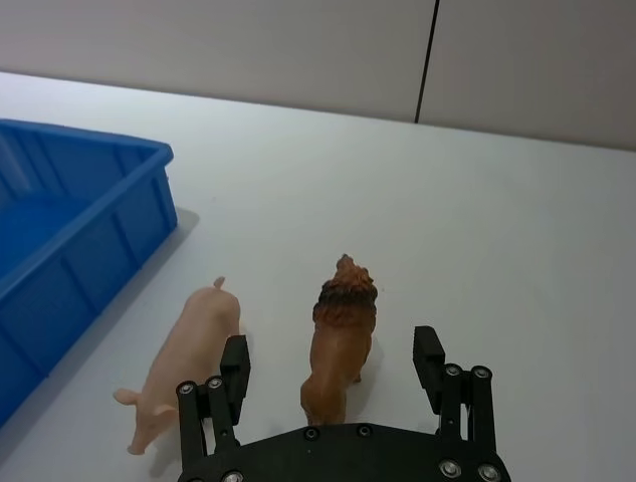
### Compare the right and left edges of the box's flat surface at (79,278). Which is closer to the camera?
the left edge

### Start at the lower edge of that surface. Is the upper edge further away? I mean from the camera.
no

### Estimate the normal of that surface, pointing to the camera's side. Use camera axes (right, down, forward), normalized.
[0.96, 0.26, -0.14]

